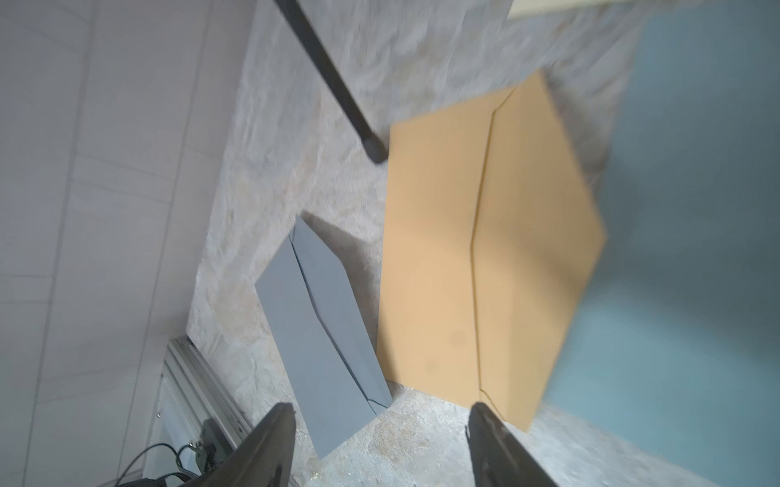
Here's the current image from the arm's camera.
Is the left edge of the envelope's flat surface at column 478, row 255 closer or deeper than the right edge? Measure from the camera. deeper
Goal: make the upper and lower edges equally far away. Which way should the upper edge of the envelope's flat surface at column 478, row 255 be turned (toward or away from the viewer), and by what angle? turn it 5 degrees toward the viewer
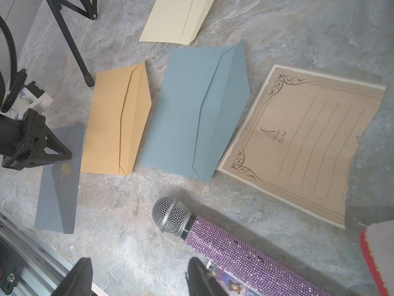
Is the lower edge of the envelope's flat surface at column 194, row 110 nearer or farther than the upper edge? nearer
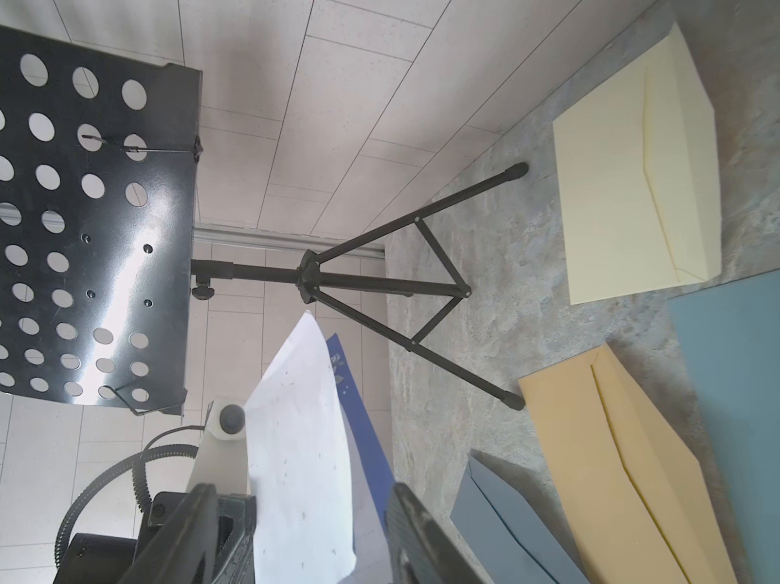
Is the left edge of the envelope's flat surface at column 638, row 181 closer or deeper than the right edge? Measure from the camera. deeper
